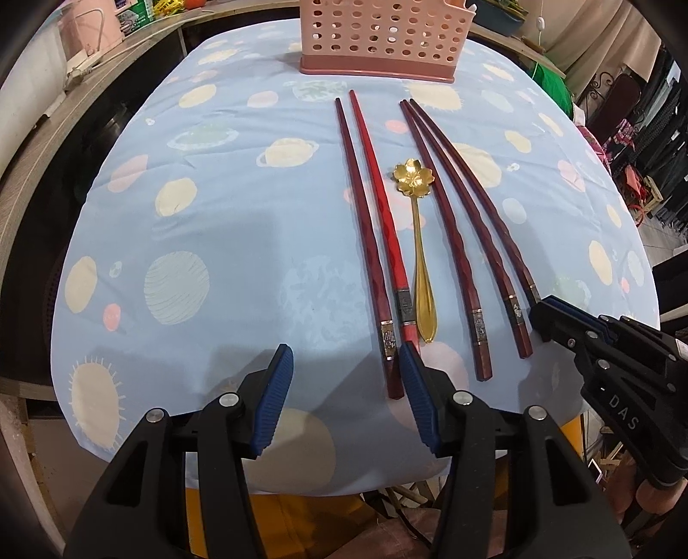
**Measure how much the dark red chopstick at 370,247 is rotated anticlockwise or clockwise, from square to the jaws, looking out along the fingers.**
10° anticlockwise

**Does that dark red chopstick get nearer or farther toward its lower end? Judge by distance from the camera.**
Nearer

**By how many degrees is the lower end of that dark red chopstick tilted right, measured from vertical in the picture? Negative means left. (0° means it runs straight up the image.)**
11

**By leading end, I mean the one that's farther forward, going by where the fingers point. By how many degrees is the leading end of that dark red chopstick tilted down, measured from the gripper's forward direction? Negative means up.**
-54

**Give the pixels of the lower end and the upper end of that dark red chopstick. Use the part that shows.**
396,399 and 336,98

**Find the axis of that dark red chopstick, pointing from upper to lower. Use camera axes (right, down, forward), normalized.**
[0.13, 0.93, -0.34]

